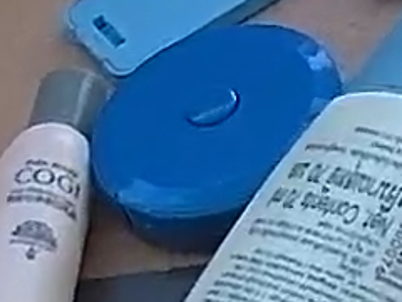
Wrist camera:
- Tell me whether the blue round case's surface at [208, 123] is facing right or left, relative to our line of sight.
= left
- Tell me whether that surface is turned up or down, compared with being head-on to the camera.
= up
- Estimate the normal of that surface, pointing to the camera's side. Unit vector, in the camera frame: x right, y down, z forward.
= [-0.31, -0.64, -0.70]
